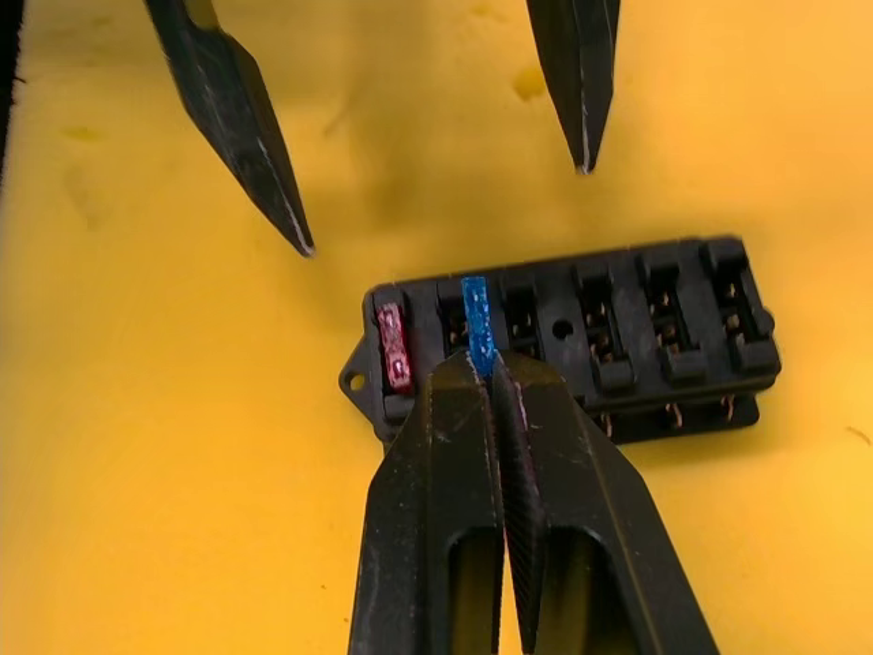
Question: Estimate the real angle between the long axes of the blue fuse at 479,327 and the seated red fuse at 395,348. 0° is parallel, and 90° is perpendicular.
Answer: 23°

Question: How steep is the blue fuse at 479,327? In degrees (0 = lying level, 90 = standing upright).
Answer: 20°

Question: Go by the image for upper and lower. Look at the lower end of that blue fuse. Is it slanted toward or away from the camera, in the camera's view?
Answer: Toward the camera

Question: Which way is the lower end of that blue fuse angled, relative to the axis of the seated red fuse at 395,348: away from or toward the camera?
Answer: Toward the camera

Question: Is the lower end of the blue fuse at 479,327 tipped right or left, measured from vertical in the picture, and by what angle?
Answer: 8° right

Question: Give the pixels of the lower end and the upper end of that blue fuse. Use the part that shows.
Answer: 487,379 and 471,275

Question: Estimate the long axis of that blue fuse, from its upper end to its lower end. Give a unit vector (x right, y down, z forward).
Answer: x=0.07, y=0.79, z=-0.61

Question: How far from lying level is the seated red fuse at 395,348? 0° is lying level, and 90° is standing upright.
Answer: 3°

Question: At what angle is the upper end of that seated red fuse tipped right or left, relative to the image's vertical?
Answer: 9° left

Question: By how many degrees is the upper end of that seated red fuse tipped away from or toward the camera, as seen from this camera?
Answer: 13° away from the camera

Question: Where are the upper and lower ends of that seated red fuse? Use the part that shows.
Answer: 387,302 and 402,395

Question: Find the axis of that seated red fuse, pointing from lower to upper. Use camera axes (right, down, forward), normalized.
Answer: x=-0.18, y=-0.95, z=0.25

